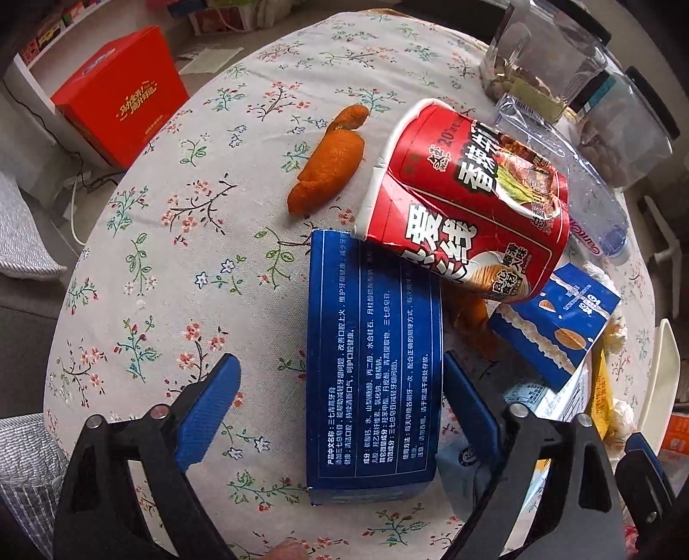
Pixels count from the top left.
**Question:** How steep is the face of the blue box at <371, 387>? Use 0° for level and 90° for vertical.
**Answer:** 3 degrees

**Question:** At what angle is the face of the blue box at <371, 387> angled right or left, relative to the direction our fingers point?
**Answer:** right by 2 degrees

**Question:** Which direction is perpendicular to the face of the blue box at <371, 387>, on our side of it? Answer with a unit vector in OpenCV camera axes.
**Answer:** [0.06, -0.28, -0.96]

